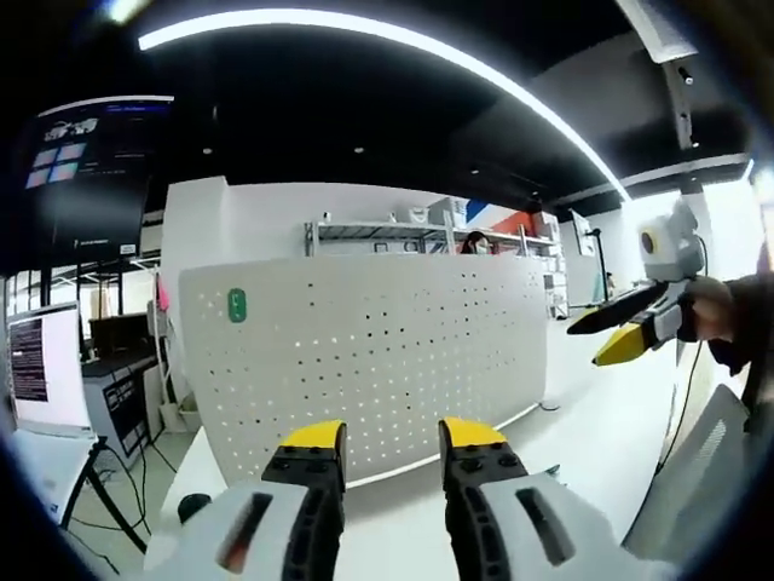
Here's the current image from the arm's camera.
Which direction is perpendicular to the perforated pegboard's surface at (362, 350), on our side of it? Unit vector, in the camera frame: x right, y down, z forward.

(0.38, -0.06, -0.92)

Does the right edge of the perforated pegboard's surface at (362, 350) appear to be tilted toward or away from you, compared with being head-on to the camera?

away

